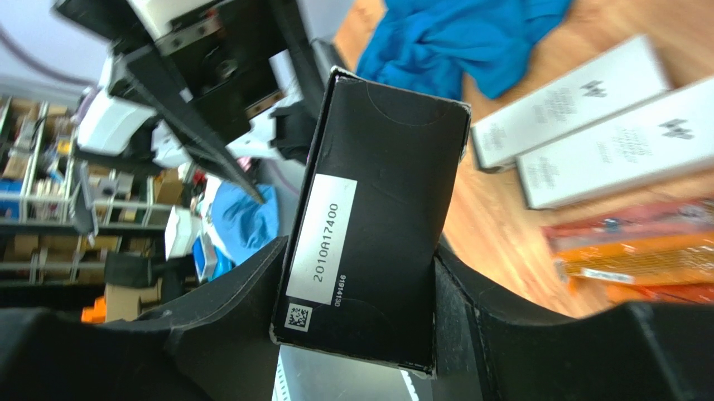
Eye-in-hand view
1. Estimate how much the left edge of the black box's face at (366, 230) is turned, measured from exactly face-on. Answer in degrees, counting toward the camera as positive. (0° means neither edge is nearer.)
4
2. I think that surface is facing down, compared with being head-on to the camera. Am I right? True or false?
false
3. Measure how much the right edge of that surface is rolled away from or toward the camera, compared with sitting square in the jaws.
2° away
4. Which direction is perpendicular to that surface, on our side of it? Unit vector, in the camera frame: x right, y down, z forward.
(0.04, -0.27, -0.96)
